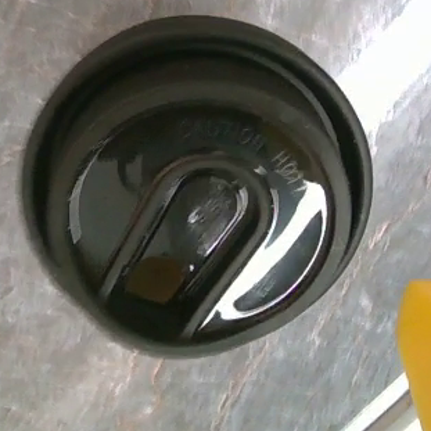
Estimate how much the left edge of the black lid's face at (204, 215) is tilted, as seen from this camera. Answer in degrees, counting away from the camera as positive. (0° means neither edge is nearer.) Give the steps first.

Normal (right, down, forward): x=0.09, y=0.48, z=-0.87
Result: -5

